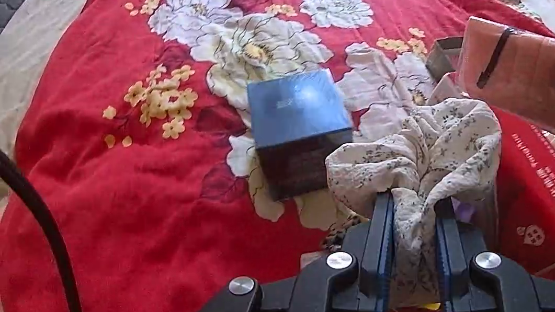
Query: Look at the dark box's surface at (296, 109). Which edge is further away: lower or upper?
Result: upper
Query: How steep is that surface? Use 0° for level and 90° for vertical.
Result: 7 degrees
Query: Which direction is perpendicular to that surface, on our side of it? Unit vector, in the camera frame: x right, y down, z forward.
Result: x=-0.14, y=-0.58, z=-0.80
